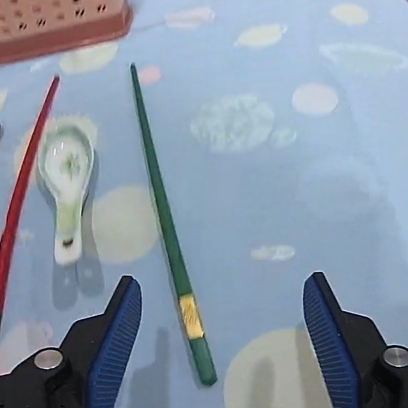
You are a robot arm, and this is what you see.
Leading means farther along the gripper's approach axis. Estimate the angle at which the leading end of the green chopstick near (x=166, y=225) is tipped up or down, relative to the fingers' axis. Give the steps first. Ends: upper (x=131, y=64); lower (x=210, y=385)
Axis, lower to upper (right, down, forward): (-0.25, -0.76, 0.61)
Fingers: (0.05, -0.29, 0.96)
Result: Up by 35 deg.
